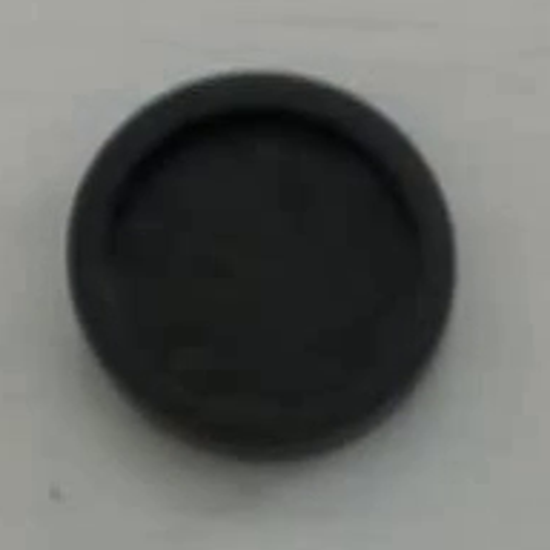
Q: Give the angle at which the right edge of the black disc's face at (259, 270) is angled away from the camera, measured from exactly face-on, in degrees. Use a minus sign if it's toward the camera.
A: -1
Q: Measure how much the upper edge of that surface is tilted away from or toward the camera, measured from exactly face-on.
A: 18° away
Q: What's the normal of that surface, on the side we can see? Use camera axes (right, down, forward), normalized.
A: [-0.01, -0.30, -0.95]
